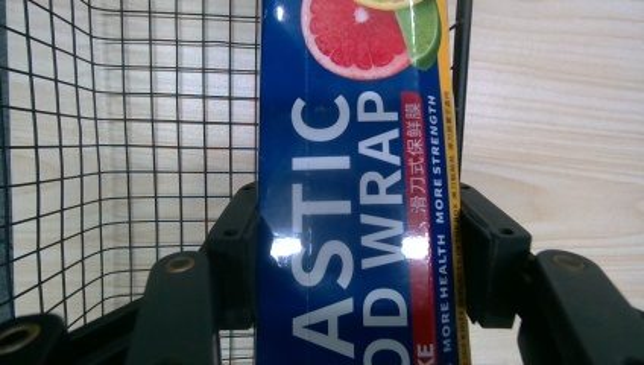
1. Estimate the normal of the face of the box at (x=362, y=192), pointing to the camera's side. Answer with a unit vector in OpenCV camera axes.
x=-0.03, y=-0.11, z=-0.99
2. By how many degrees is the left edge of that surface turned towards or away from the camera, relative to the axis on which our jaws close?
Away by 1 degree.
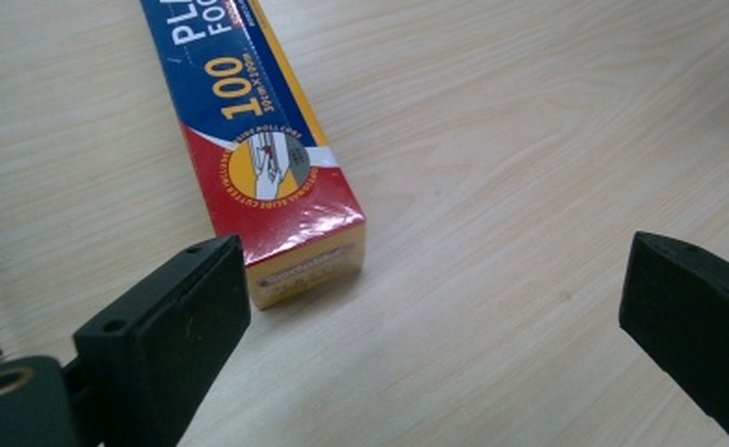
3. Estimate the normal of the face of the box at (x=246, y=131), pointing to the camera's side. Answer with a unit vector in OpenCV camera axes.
x=0.05, y=-0.40, z=-0.92
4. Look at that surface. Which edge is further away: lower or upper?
Upper.
